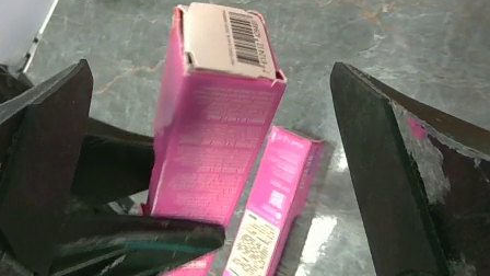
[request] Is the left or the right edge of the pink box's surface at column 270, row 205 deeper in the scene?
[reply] left
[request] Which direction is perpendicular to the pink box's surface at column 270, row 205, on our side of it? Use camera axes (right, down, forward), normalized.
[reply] (-0.51, -0.04, -0.86)
